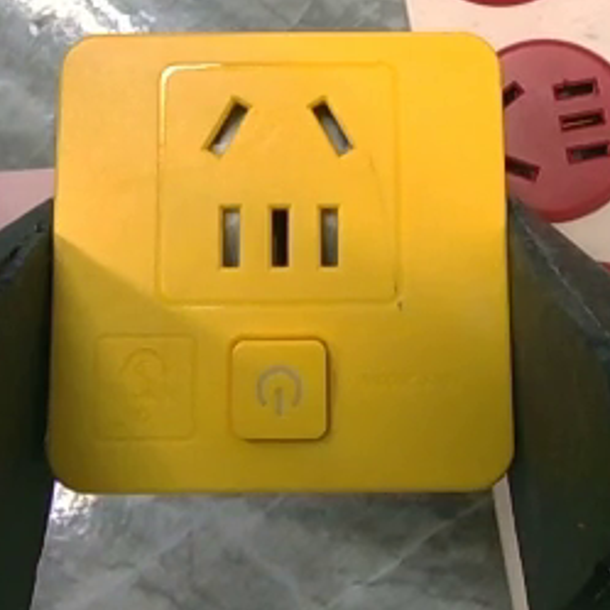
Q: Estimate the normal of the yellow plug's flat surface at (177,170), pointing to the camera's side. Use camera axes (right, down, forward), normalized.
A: x=0.00, y=0.08, z=-1.00
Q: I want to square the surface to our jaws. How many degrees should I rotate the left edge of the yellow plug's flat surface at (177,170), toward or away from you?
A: Turn it 2 degrees away from me.
